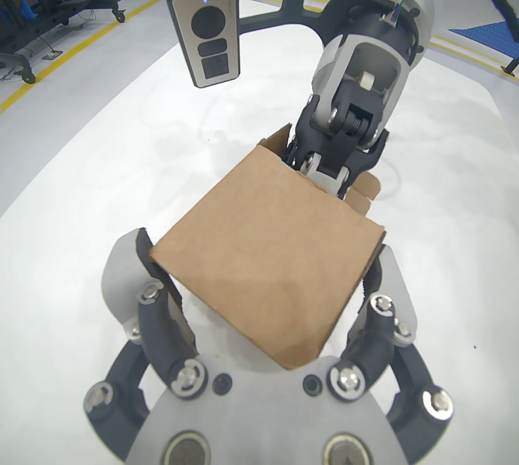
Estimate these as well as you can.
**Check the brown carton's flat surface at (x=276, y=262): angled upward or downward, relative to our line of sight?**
Upward.

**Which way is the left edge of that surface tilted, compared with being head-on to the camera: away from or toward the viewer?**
Toward the viewer.

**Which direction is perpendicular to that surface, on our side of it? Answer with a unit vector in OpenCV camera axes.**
[0.07, -0.32, -0.94]

